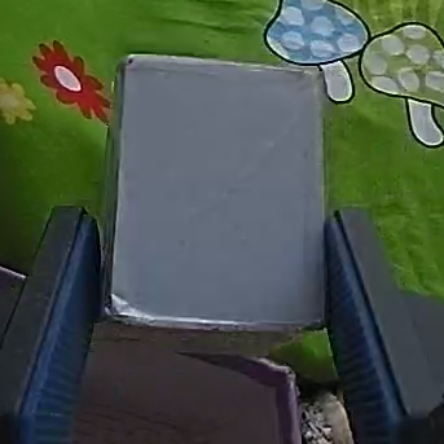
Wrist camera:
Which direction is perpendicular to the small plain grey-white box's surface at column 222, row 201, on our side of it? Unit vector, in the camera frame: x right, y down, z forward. (0.18, -0.30, -0.94)
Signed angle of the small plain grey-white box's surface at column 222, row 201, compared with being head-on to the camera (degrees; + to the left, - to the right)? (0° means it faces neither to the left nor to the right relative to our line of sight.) -11
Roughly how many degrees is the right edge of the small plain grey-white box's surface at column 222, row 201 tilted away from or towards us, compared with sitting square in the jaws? Away by 8 degrees.
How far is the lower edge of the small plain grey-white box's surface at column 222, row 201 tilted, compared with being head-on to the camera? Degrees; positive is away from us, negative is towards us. -19
